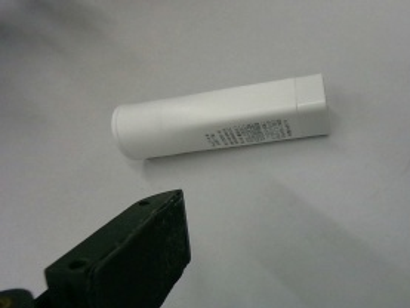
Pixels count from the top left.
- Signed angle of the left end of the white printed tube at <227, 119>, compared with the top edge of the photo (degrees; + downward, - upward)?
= 9
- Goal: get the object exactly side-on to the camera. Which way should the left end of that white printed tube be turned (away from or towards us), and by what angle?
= turn it 18 deg towards us
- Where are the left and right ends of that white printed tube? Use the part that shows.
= <114, 137> and <326, 104>
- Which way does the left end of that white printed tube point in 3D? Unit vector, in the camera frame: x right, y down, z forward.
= [-0.92, 0.15, 0.36]
